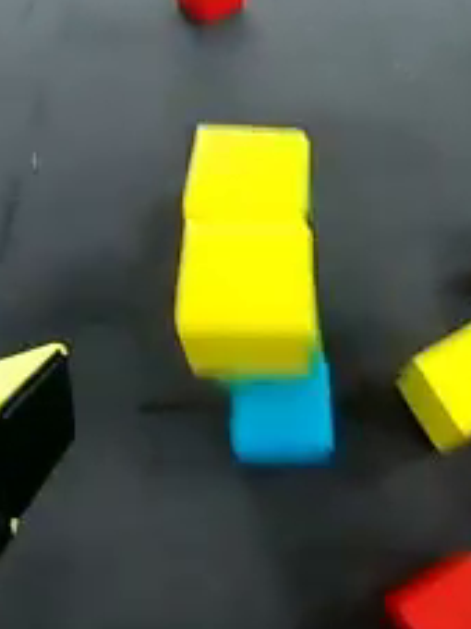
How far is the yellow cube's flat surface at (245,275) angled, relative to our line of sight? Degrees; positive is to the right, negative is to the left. -1
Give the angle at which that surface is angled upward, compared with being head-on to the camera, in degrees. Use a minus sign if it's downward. 28
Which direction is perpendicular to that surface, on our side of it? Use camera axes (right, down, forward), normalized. x=-0.02, y=-0.41, z=-0.91
